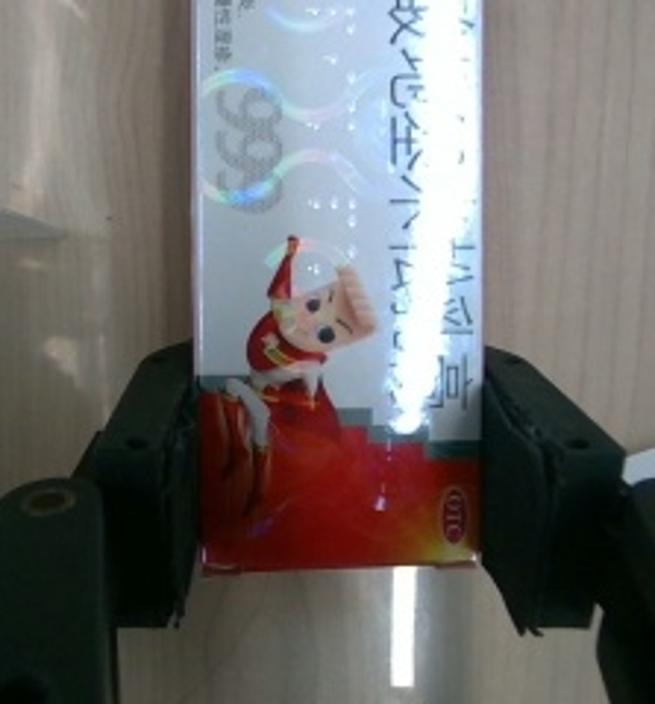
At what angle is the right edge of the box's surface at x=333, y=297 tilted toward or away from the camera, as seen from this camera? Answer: away from the camera by 5 degrees
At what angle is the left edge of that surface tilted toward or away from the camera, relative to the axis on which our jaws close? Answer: away from the camera by 1 degree
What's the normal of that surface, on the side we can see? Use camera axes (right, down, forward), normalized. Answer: [0.07, 0.05, -1.00]
